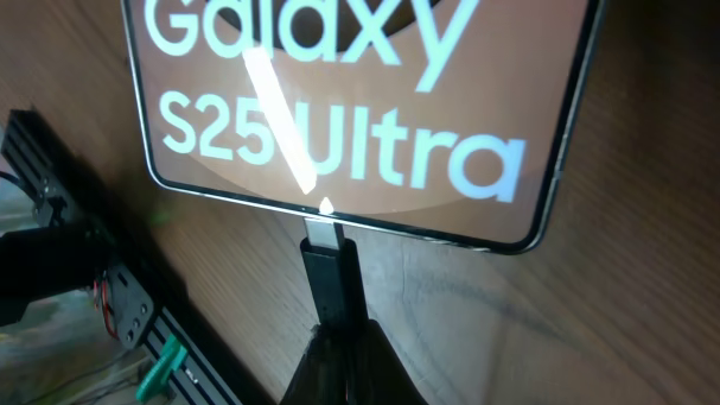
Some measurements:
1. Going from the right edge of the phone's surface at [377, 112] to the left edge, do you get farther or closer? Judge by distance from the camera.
Farther.
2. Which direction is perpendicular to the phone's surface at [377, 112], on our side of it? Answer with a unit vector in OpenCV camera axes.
(-0.24, 0.32, -0.92)
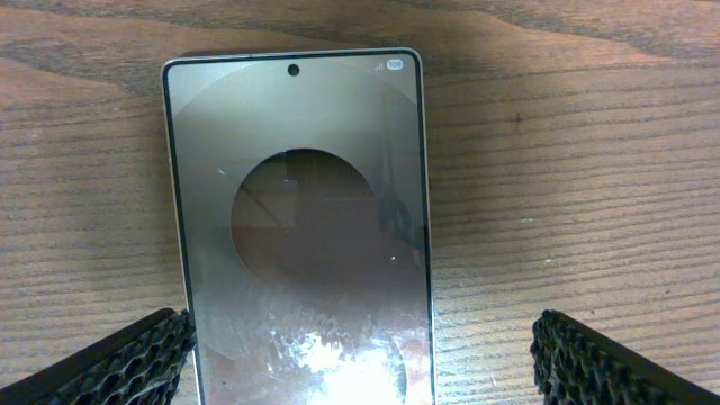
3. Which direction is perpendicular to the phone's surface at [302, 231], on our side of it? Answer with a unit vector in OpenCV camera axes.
(0.11, 0.11, -0.99)
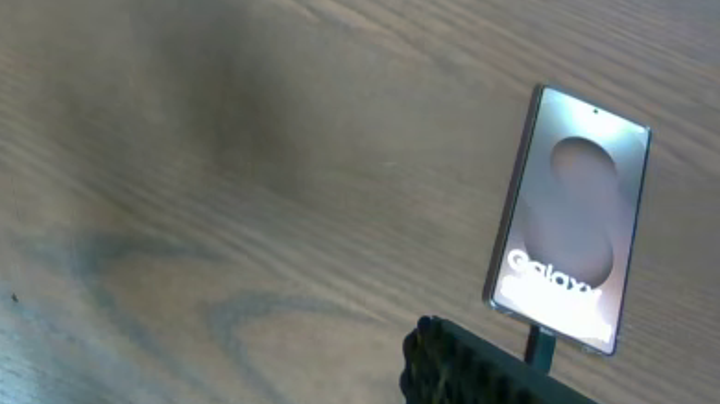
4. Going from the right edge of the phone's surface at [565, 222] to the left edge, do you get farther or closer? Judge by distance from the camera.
Closer.
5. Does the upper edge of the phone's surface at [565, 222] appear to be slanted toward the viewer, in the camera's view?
No.
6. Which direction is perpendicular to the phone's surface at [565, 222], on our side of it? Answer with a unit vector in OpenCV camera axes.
(0.40, -0.24, -0.88)
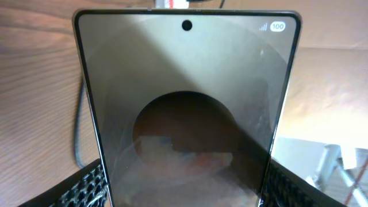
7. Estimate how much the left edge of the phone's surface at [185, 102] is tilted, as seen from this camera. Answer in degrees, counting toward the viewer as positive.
1
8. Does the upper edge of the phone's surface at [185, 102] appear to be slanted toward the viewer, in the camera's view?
Yes.
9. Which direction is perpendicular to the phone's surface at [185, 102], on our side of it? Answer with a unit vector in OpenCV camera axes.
(0.00, 0.36, -0.93)
